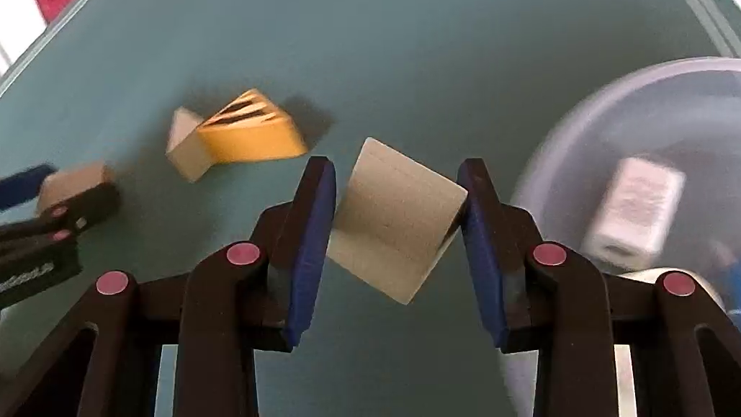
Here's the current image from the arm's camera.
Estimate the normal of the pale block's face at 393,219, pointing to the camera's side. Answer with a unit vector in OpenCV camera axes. [-0.36, 0.14, -0.92]
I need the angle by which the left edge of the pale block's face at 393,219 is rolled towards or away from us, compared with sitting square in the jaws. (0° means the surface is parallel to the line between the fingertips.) Away by 18°.
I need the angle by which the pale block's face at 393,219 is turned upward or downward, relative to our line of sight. Down by 10°.
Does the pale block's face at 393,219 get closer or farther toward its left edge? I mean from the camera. Farther.
